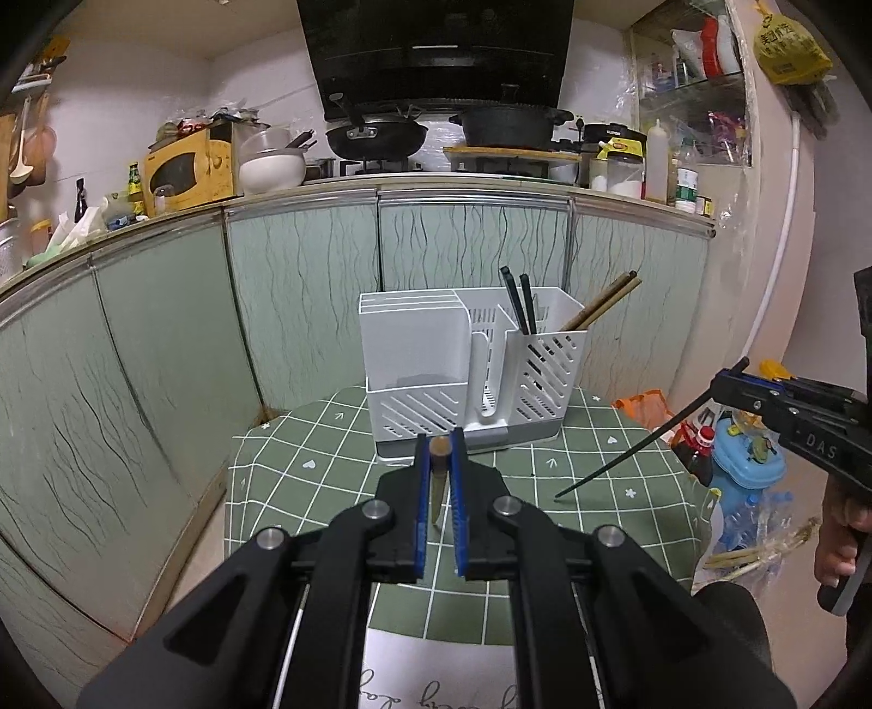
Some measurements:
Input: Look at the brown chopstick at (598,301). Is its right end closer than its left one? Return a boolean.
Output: True
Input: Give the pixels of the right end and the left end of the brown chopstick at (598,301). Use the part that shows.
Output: (633,269) and (562,332)
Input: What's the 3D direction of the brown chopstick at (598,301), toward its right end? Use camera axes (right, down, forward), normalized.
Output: x=0.45, y=-0.53, z=-0.72
